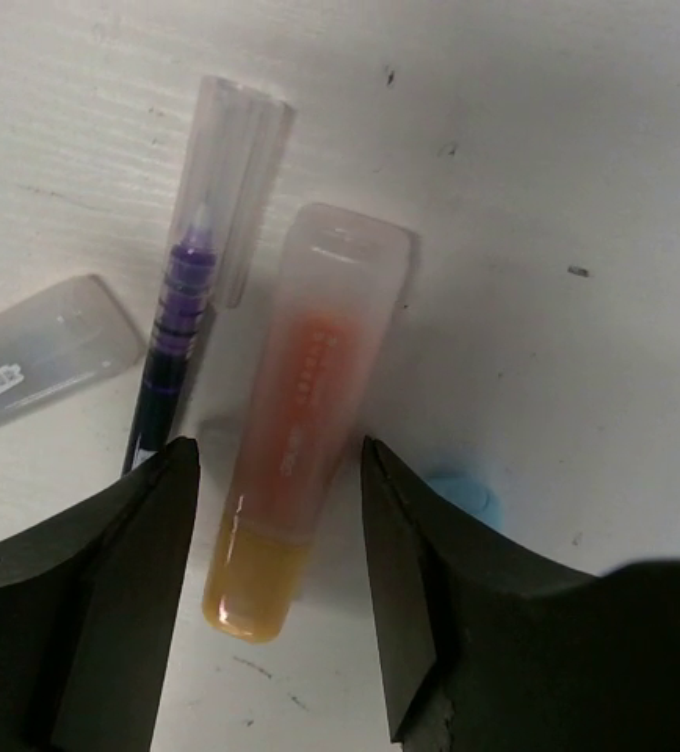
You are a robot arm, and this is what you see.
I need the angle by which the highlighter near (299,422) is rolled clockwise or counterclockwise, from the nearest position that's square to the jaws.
clockwise by 15 deg

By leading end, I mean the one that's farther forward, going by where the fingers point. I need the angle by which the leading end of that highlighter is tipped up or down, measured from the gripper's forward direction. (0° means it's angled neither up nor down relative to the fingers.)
up by 66 deg

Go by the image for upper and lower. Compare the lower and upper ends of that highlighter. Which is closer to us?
upper

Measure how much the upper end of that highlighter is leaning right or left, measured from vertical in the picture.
right by 16 deg

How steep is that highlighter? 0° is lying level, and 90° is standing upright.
8 deg

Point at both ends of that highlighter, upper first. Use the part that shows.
(360,215) and (236,637)

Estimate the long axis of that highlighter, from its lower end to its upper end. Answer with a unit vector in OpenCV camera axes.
(0.27, -0.87, -0.41)

